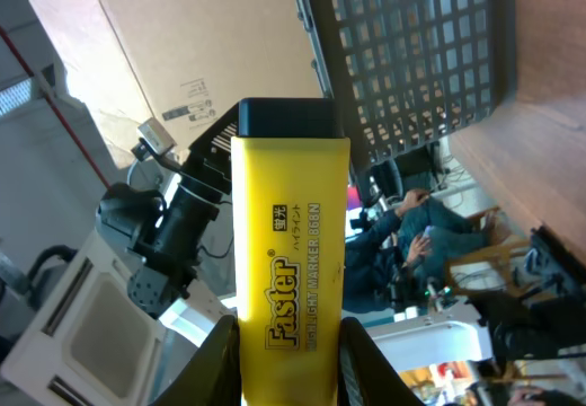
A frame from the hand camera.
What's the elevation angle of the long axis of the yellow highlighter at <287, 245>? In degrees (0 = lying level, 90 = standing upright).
16°

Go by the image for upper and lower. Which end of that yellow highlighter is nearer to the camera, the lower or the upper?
The upper end

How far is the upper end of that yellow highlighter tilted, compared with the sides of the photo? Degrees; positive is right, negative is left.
0

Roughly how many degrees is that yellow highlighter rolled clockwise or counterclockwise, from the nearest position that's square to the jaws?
0°

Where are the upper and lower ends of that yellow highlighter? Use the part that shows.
<287, 99> and <287, 405>

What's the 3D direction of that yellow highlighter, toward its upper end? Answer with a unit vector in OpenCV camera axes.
(0.00, -0.98, -0.18)

